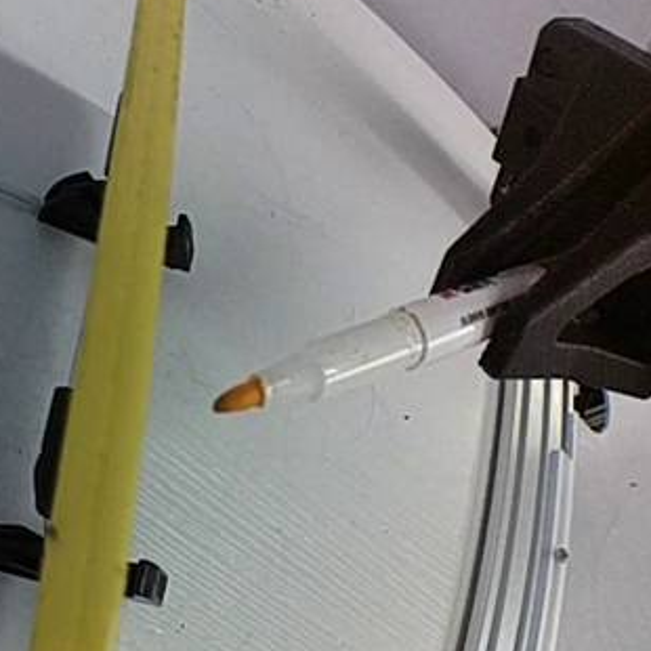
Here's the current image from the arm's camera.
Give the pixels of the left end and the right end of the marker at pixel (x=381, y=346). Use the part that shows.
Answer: (x=215, y=411) and (x=546, y=277)
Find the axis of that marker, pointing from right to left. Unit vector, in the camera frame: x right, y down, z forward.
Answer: (-0.77, 0.27, -0.58)
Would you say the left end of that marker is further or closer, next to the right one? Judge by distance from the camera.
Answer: closer
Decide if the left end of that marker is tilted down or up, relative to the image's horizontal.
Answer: down
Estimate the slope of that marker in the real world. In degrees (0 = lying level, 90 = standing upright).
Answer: 15 deg
